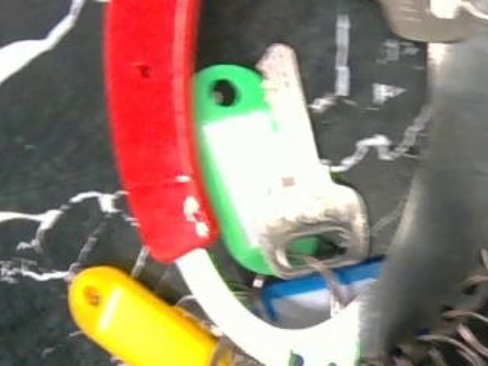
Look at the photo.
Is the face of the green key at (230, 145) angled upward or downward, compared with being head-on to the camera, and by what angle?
8° up

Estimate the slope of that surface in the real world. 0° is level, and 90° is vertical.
32°

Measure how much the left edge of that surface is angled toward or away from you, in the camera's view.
0°

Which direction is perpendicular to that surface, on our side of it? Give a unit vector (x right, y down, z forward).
x=0.01, y=-0.09, z=-1.00

